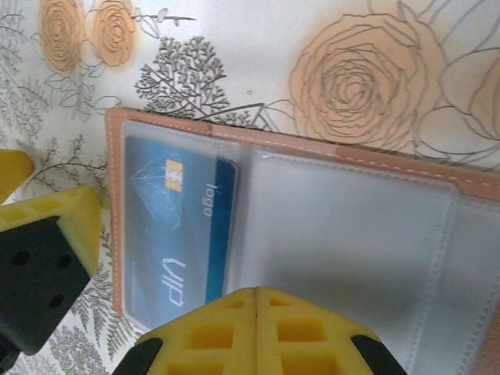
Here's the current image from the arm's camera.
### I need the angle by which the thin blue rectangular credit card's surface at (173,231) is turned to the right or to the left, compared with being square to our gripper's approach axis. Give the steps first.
Normal (right, down, forward): (-0.53, 0.18, -0.83)
Fingers: (0.00, -0.42, 0.91)
Result: 33 degrees left.

